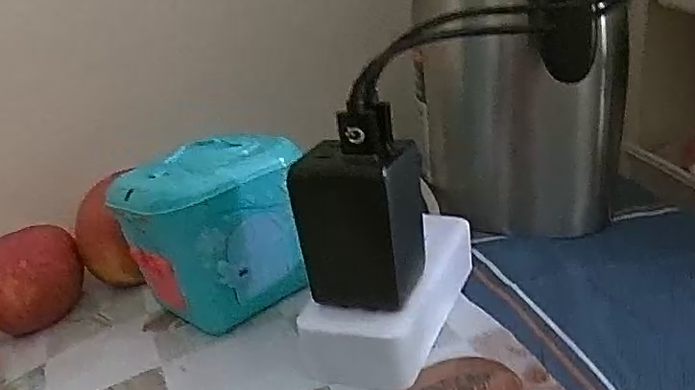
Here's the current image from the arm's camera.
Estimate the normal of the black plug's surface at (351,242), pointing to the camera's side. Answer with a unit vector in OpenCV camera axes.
(-0.29, 0.42, -0.86)
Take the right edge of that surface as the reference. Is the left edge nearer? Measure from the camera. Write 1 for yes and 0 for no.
0
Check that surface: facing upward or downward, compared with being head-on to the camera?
Downward
